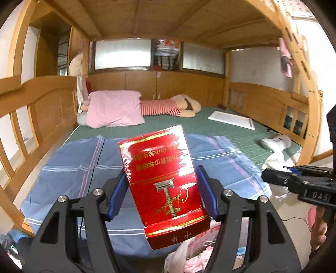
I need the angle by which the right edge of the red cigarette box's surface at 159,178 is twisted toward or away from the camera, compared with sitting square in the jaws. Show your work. Normal (right, down, forward): [0.17, -0.15, -0.97]
Line between the fingertips: [1.00, 0.01, 0.05]
Result: 6 degrees away
